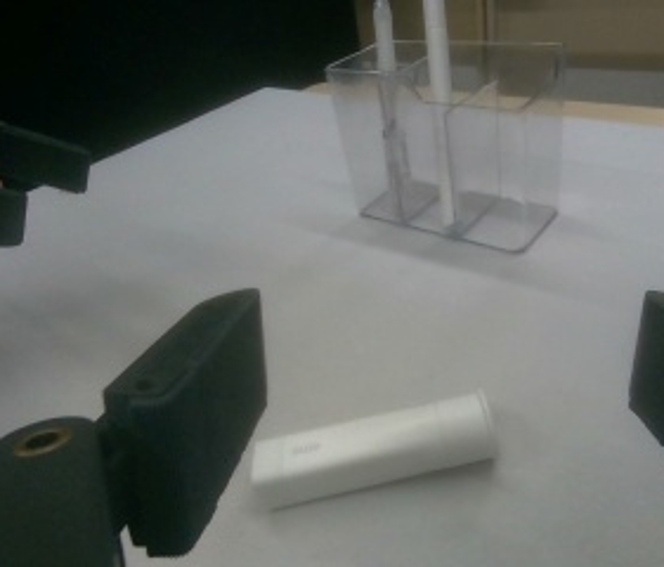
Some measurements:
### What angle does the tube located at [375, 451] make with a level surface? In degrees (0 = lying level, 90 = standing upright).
2 deg

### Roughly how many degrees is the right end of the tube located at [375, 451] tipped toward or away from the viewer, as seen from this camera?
toward the viewer by 7 deg

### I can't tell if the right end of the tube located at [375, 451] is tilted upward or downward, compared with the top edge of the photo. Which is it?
upward

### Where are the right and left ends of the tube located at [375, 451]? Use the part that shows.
[493, 424] and [250, 479]

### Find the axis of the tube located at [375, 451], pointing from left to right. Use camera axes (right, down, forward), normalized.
(0.97, -0.23, -0.13)

